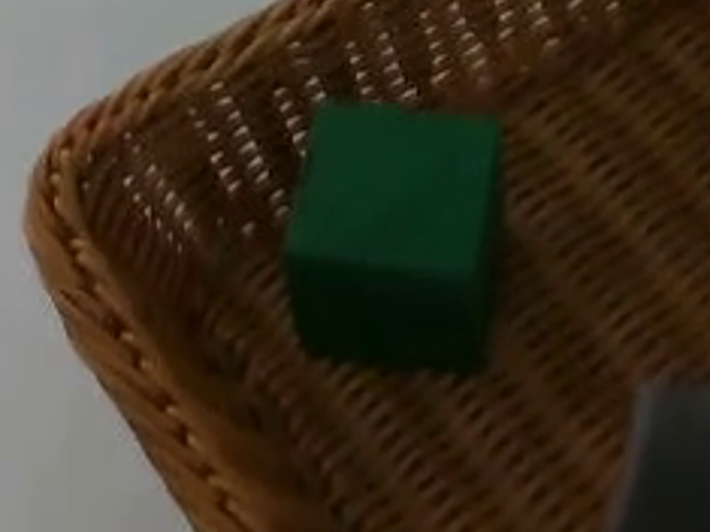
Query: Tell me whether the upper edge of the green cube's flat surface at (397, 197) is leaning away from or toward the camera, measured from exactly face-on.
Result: Away.
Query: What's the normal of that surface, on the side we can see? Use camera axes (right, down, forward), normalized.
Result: (-0.08, -0.51, -0.86)
